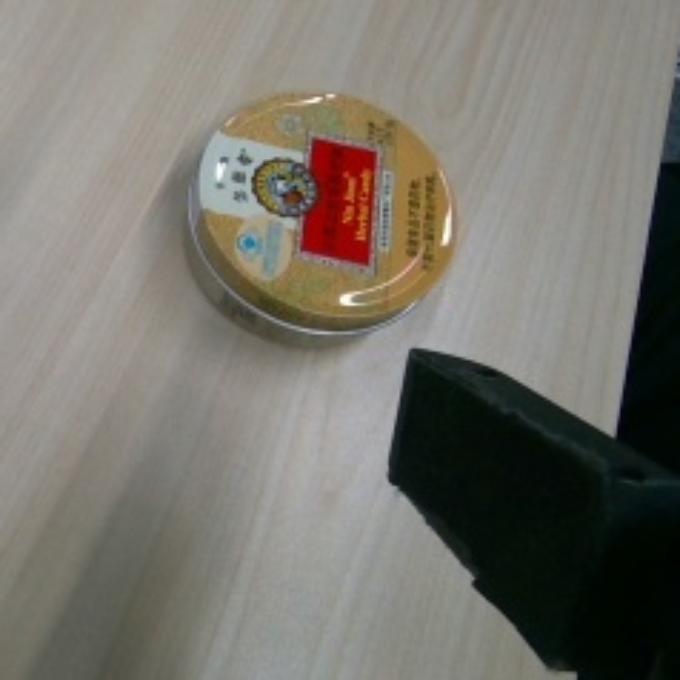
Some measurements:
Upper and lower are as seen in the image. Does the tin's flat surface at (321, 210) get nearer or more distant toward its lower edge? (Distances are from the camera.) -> nearer
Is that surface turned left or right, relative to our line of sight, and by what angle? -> 24 deg right
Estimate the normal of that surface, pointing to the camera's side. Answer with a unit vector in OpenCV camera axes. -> (0.40, -0.34, -0.85)
